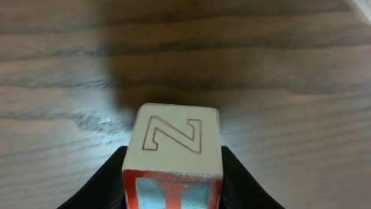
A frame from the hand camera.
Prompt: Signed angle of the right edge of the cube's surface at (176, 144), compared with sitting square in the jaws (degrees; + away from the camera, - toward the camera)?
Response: 1

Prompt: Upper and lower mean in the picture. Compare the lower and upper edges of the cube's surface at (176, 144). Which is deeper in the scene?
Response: upper

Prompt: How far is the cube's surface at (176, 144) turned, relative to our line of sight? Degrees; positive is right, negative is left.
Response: 4

